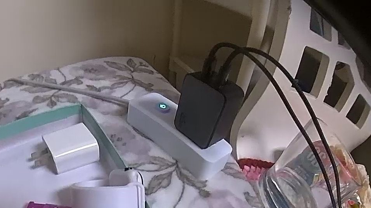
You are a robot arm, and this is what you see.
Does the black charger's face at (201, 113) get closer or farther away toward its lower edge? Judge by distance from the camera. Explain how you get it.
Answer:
Normal (right, down, forward): [-0.58, 0.30, -0.76]
Result: farther away
